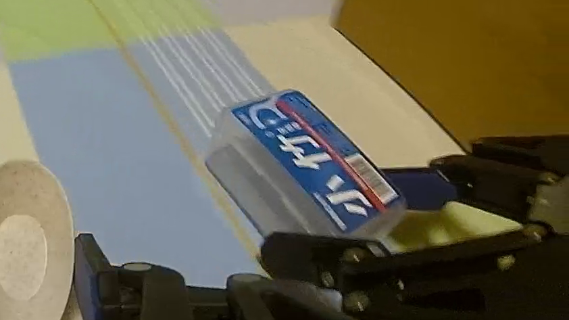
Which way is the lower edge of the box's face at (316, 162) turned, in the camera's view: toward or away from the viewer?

Toward

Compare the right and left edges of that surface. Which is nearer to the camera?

Left

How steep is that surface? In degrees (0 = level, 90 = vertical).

3°

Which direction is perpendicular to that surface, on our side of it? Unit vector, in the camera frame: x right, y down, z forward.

(0.31, -0.68, -0.66)

